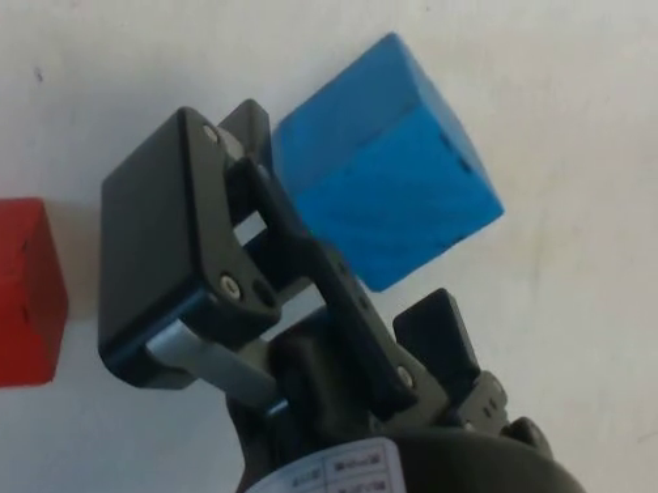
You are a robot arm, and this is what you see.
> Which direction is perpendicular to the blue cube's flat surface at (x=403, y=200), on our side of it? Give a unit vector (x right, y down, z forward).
x=0.10, y=0.58, z=-0.81
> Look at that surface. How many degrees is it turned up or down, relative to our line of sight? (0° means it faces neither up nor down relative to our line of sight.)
down by 33°
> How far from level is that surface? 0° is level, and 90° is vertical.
1°
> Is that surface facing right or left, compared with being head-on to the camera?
right
